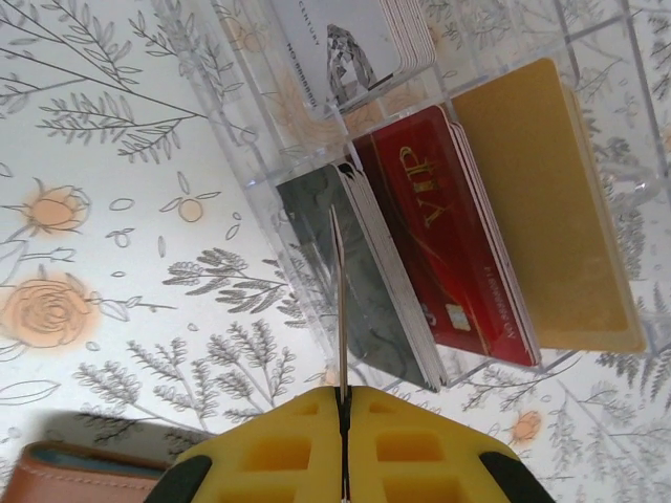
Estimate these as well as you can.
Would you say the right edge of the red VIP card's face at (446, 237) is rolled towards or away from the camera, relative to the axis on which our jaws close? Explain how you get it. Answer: Normal (right, down, forward): [-0.76, 0.45, -0.48]
Line between the fingertips: [1.00, -0.02, -0.01]
Result: Towards
